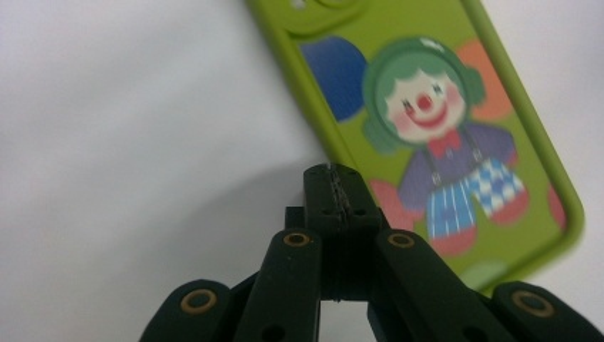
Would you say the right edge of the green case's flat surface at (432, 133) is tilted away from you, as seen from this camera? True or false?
True.
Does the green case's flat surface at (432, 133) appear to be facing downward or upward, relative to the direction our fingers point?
Up.
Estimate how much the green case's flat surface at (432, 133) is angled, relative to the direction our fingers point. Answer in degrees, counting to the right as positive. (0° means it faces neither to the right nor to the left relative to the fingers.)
7
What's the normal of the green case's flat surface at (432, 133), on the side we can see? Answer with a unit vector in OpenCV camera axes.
x=0.12, y=-0.03, z=-0.99
